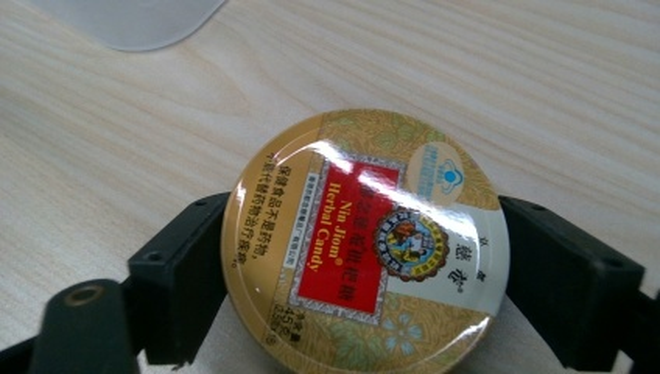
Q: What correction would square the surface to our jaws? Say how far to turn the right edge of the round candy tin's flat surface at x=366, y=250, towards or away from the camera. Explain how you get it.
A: Normal (right, down, forward): [-0.03, -0.30, -0.95]
Line between the fingertips: [1.00, 0.01, 0.01]
Result: turn it 2° away from the camera
